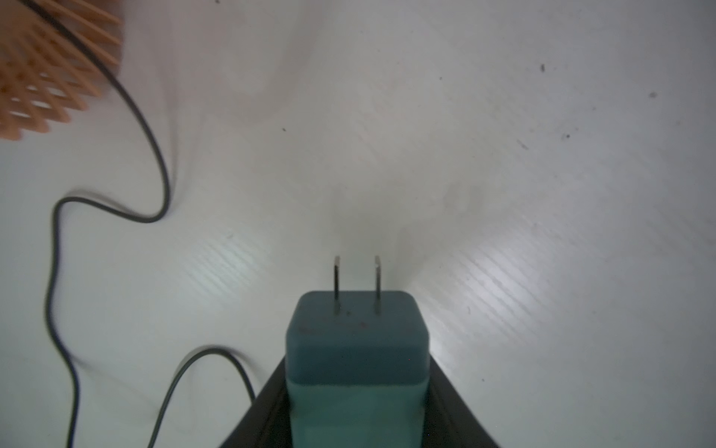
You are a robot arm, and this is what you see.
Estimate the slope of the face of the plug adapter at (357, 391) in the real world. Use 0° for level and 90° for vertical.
9°.

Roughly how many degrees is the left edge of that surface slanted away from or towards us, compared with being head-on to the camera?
0°.

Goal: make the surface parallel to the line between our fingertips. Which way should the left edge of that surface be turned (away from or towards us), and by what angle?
0°.

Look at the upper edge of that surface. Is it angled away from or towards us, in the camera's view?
Towards us.

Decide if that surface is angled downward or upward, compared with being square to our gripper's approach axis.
Upward.

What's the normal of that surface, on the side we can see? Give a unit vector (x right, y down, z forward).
[0.01, 0.19, -0.98]

